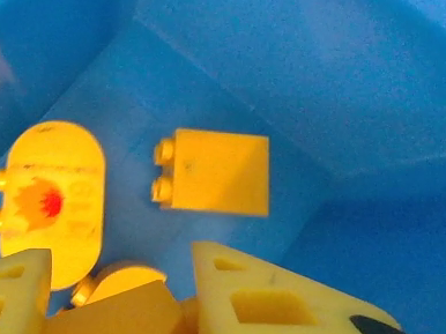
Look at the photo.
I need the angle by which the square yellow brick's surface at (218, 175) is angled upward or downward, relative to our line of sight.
5 degrees upward.
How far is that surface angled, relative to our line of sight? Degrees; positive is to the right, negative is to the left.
15
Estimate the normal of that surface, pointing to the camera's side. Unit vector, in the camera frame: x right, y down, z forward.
[0.27, -0.09, -0.96]
